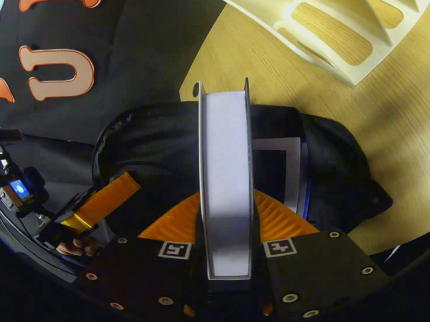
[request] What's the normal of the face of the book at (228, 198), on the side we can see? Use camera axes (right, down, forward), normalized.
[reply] x=-0.12, y=-0.05, z=-0.99
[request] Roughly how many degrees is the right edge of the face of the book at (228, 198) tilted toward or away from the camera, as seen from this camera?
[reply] 3° toward.
